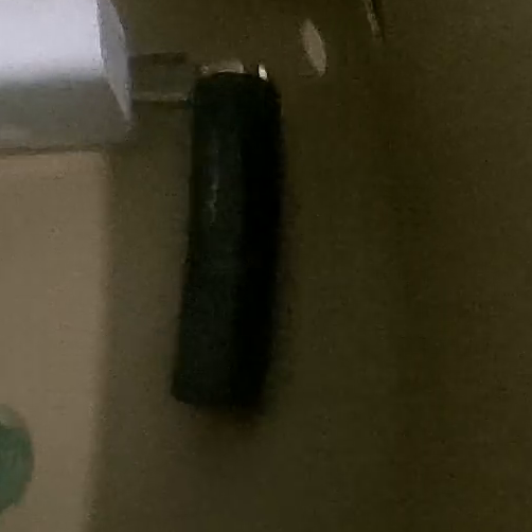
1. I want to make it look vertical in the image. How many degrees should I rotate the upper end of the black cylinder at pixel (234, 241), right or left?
turn it 4° left
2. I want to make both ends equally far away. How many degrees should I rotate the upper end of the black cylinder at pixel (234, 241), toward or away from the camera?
turn it 18° toward the camera
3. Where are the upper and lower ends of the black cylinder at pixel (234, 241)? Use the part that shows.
(239, 70) and (212, 412)
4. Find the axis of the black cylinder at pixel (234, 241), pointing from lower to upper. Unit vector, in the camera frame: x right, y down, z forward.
[0.13, -0.95, 0.27]
